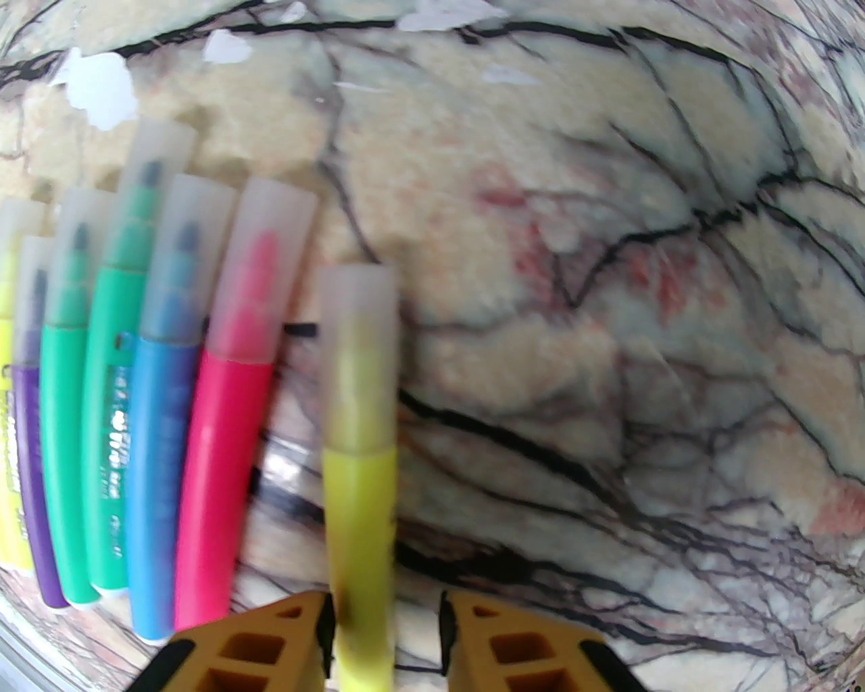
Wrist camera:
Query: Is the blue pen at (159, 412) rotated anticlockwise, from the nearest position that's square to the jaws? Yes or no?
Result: No.
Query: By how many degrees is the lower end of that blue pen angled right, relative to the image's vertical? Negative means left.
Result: -7
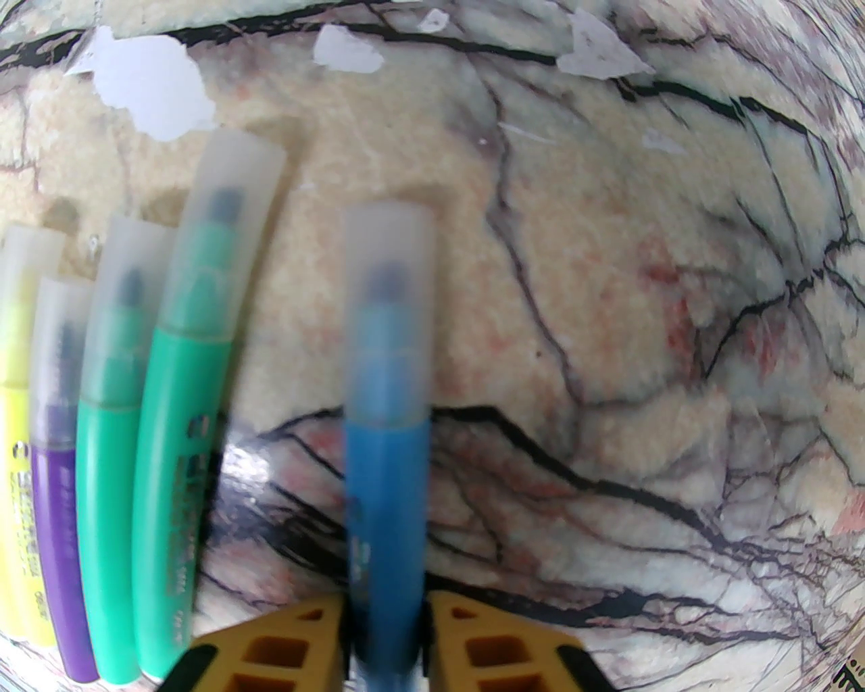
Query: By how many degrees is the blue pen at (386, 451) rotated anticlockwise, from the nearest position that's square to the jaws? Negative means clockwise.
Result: -2
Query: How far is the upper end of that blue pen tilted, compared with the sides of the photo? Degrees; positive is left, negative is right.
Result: -1
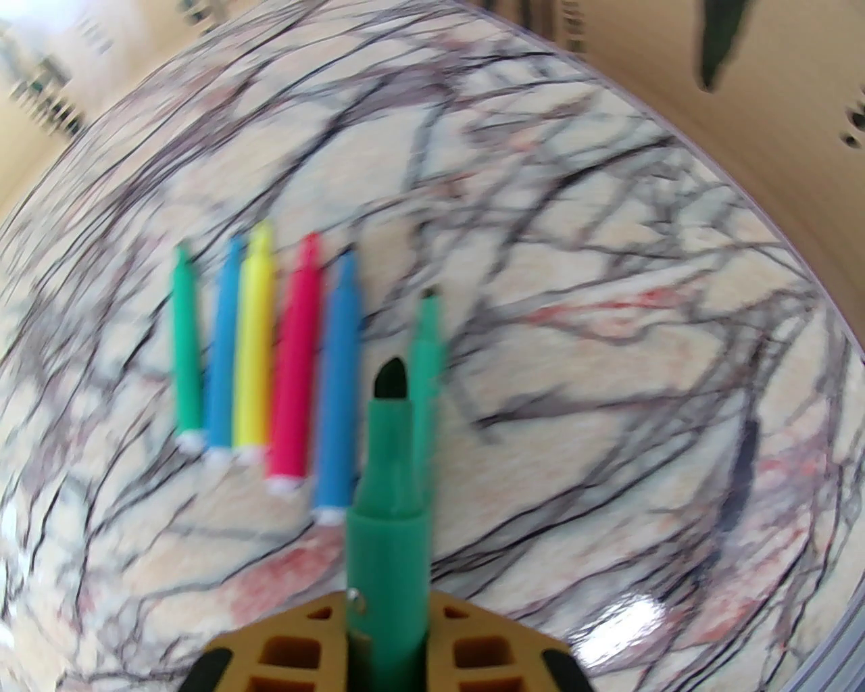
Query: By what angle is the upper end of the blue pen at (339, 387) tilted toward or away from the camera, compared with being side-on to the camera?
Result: Away by 17 degrees.
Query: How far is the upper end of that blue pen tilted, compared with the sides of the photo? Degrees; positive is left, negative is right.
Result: -4
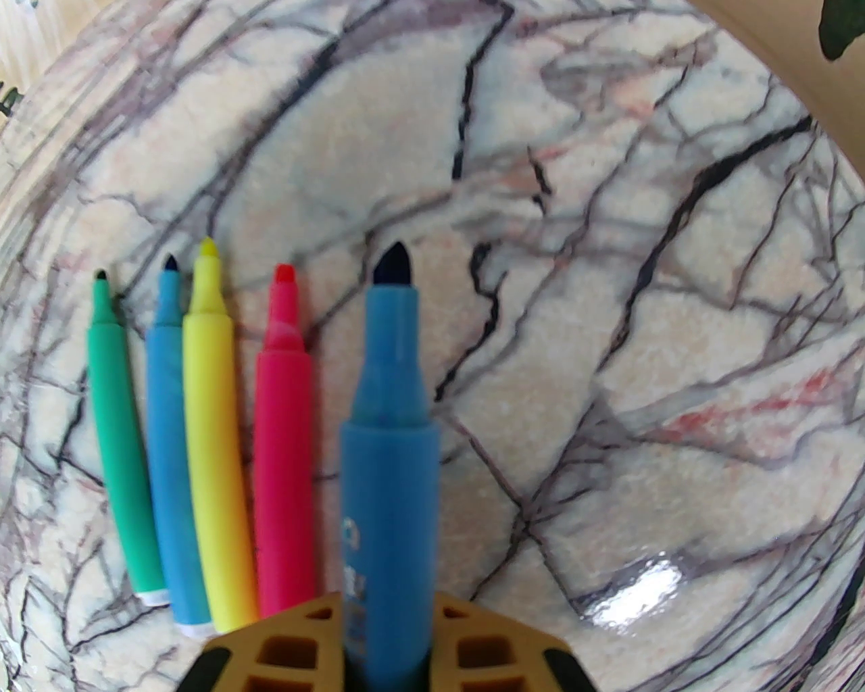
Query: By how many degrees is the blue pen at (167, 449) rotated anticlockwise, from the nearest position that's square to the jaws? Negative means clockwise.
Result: 7
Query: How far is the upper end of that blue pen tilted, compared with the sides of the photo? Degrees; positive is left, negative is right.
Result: 4
